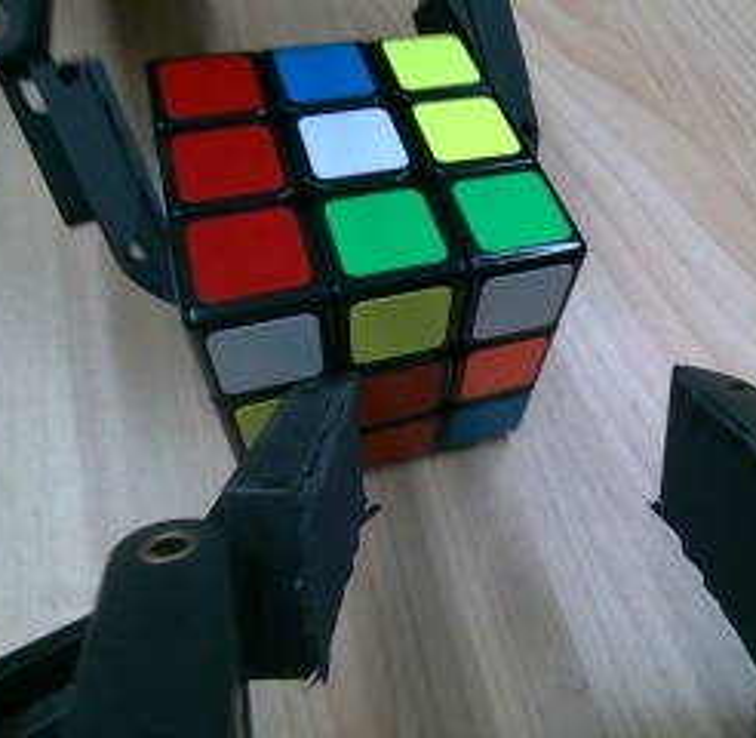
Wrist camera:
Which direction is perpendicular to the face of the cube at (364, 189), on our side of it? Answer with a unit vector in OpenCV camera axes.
(0.02, -0.49, -0.87)
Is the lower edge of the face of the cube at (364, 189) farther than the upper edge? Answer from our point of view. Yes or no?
No.
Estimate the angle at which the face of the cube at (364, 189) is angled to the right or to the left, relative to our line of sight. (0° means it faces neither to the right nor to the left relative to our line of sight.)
1 deg right.
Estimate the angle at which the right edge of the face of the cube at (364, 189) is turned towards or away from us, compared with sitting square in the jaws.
6 deg away.
